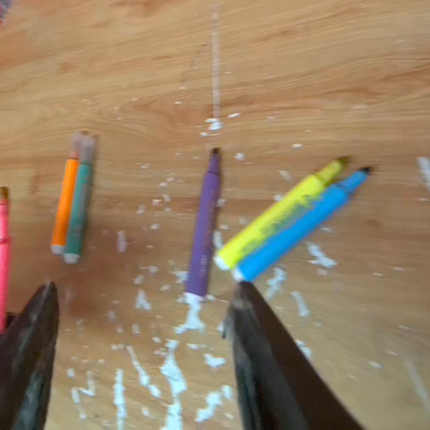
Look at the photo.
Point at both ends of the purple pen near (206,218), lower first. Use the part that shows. (195,295) and (217,148)
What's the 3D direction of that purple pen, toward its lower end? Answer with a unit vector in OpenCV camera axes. (-0.17, 0.94, -0.29)
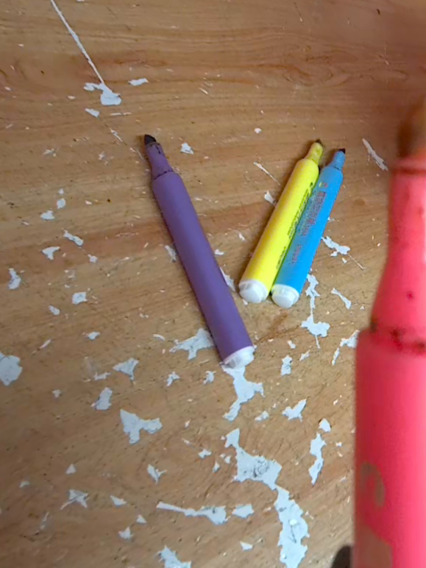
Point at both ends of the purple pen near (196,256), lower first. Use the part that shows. (242,366) and (146,135)
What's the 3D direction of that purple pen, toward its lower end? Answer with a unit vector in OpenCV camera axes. (0.37, 0.88, -0.29)
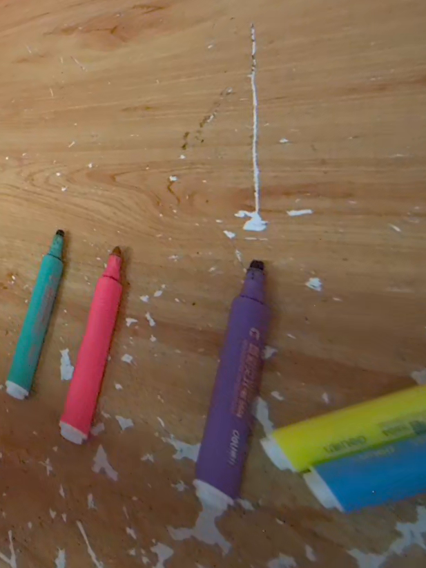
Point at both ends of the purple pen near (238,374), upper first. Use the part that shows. (260,261) and (215,495)
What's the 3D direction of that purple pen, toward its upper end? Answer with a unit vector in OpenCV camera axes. (0.23, -0.87, 0.43)
